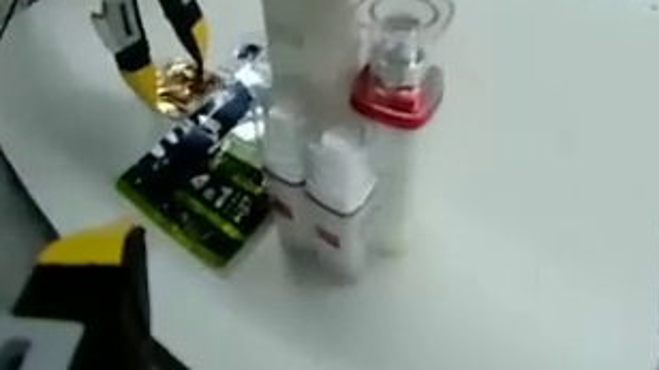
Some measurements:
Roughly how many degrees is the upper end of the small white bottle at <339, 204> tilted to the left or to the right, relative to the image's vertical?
3 degrees left

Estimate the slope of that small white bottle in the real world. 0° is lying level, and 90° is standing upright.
83 degrees

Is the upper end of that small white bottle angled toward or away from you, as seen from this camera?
toward

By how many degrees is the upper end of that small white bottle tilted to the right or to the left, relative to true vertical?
0 degrees

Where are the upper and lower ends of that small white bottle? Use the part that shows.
<336, 129> and <344, 279>

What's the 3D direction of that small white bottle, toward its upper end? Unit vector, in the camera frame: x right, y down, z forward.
(-0.04, -0.67, -0.74)

